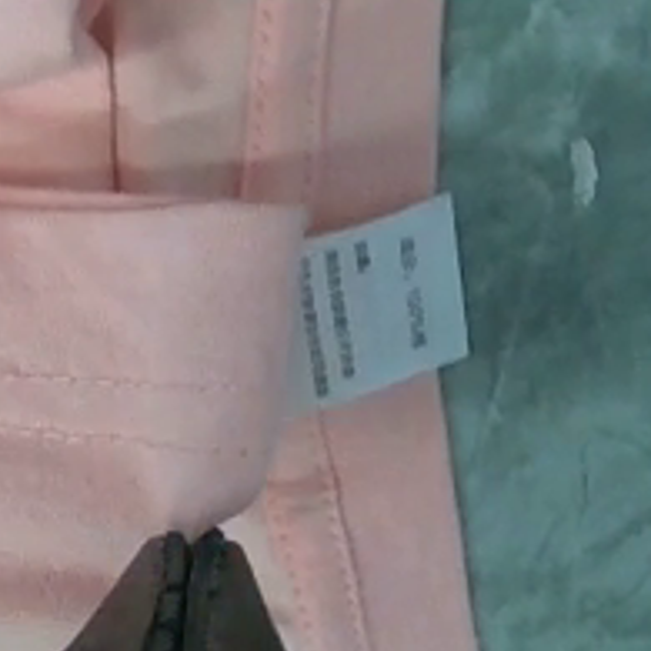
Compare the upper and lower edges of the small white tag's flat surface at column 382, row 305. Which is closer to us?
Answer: upper
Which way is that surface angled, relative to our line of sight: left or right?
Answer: right
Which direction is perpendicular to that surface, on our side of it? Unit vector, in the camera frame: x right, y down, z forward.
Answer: x=0.38, y=0.30, z=-0.87
